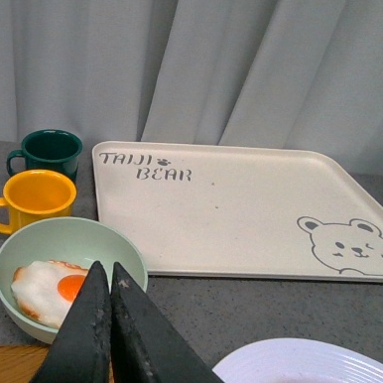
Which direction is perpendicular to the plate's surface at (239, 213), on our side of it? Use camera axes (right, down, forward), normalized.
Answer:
[0.24, -0.80, -0.54]
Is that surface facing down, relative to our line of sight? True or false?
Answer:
false
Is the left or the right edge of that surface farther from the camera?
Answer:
right
